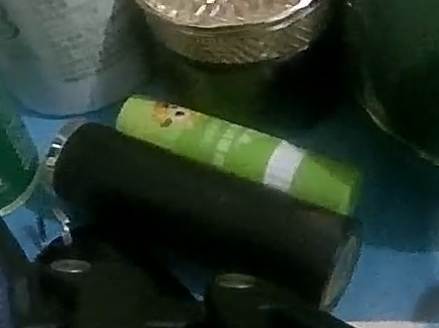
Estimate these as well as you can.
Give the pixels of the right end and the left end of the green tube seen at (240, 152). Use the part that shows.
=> (358, 197) and (121, 108)
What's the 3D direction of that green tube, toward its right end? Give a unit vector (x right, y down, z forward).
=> (0.86, 0.33, -0.38)
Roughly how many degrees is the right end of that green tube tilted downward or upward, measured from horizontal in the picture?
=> Down by 21 degrees.
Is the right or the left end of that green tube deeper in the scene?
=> Left.
